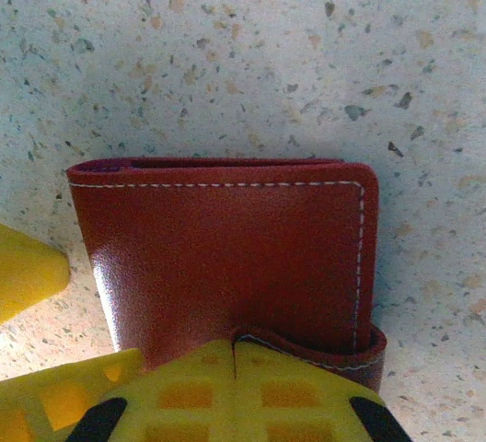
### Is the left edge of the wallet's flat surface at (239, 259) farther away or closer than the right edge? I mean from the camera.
farther away

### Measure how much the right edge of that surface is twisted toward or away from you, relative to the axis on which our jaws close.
toward by 17°

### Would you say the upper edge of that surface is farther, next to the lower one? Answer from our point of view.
no

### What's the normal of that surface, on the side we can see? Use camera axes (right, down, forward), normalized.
(-0.27, 0.39, -0.88)

